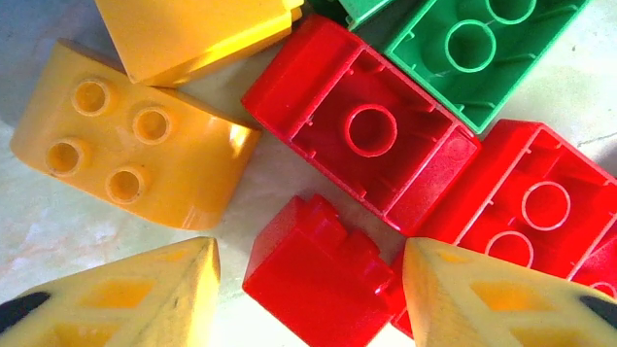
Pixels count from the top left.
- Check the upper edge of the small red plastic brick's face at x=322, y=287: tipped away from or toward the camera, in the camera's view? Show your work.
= Normal (right, down, forward): x=0.05, y=0.21, z=-0.98
Result: toward the camera
